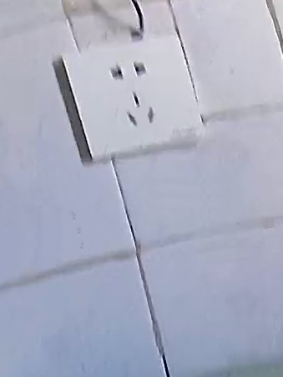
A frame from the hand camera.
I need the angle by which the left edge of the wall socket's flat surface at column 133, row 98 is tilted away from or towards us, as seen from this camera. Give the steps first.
Normal (right, down, forward): [0.07, 0.03, -1.00]
Result: 3° towards
